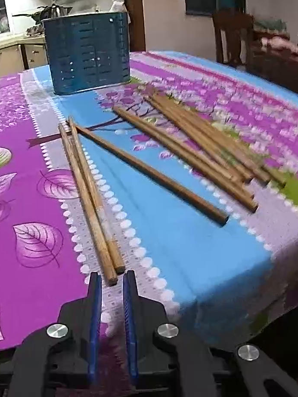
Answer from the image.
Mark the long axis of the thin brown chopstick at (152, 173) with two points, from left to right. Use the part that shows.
(75, 127) and (226, 222)
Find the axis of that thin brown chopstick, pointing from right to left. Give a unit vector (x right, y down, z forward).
x=-0.68, y=-0.49, z=0.55
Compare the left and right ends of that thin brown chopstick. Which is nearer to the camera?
Right.
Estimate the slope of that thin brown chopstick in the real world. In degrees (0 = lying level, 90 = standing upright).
0 degrees.
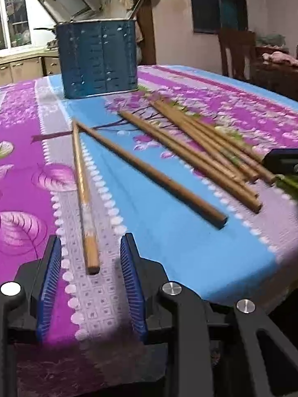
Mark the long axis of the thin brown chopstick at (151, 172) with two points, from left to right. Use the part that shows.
(75, 123) and (225, 224)
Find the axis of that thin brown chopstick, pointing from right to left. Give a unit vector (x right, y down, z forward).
x=-0.62, y=-0.49, z=0.62
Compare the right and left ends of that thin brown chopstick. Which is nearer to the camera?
Right.
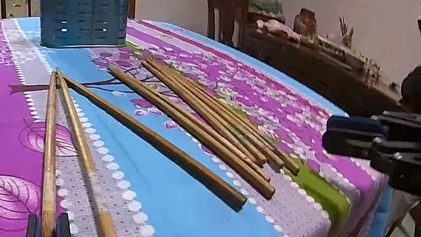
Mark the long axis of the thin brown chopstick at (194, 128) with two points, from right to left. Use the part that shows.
(272, 196) and (109, 67)
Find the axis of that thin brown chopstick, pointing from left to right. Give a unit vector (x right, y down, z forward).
x=0.68, y=0.46, z=-0.57
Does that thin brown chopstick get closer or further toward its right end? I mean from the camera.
Closer.
